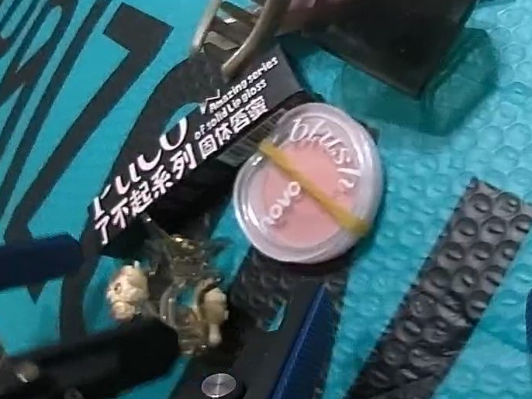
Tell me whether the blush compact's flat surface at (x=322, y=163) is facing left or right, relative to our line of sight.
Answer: Left.
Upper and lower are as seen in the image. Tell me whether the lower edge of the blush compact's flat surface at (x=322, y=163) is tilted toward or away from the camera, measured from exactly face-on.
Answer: Toward.
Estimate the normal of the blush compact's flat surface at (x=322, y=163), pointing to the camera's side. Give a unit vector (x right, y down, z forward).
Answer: [-0.60, -0.17, -0.78]
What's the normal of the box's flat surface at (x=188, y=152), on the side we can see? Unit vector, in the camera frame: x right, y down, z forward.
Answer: [-0.55, -0.22, -0.81]
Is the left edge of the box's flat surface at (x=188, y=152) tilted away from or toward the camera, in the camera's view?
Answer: Away.
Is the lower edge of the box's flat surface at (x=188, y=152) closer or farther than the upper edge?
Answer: Closer.
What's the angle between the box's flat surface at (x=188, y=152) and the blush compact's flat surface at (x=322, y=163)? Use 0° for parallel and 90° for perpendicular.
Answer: 4 deg.
